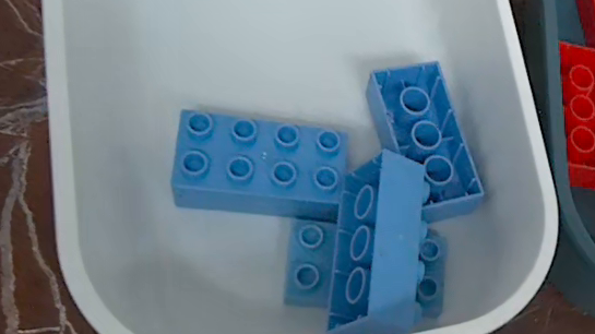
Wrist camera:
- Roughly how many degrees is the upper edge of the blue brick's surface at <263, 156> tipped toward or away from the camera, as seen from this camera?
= Away by 26°.
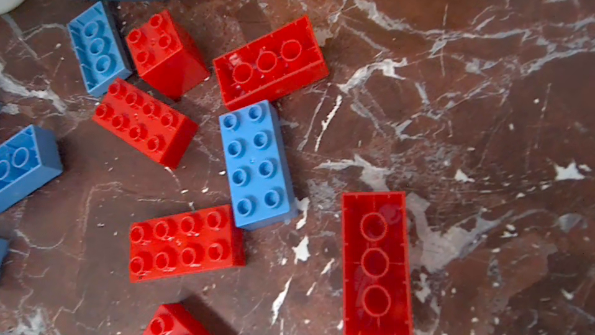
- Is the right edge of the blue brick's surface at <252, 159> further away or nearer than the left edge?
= Nearer.
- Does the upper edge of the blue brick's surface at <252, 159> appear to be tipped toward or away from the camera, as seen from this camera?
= Away.
